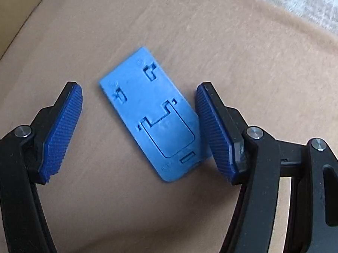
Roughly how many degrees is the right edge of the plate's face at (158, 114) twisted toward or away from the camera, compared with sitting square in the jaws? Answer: 19° toward the camera.
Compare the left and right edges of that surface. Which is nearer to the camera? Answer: The right edge.
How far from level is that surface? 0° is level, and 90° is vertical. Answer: 4°.
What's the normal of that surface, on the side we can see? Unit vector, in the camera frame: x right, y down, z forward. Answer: (-0.19, -0.02, -0.98)
